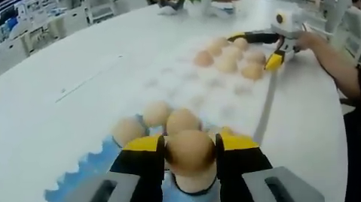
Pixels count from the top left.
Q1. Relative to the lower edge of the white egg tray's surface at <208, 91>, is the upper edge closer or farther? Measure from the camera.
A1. farther

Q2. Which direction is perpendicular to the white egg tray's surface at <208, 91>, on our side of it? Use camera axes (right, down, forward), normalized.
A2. [-0.07, -0.73, -0.68]

